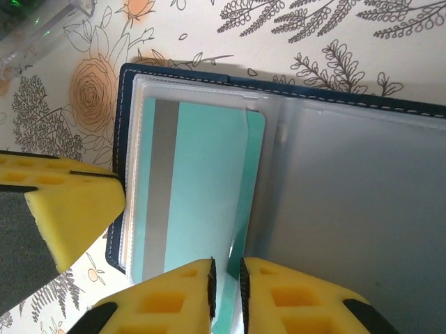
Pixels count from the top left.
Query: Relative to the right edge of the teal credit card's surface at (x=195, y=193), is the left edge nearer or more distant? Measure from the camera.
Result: more distant
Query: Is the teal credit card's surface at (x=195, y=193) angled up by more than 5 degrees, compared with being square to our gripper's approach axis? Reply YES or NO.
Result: YES
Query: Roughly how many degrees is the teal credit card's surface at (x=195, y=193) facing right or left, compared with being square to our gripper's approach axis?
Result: 32 degrees left
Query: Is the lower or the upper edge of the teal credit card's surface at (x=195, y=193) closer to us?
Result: the upper edge
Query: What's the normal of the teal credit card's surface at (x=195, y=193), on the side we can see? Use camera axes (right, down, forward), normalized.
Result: (-0.51, 0.09, -0.85)
